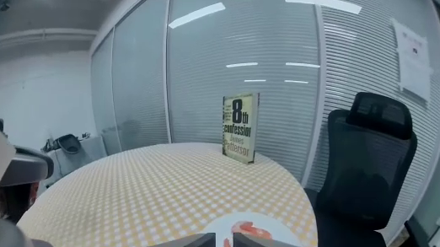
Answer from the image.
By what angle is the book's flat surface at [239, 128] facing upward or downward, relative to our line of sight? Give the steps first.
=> Normal (right, down, forward): [-0.84, 0.02, -0.55]
Result: Down by 2 degrees
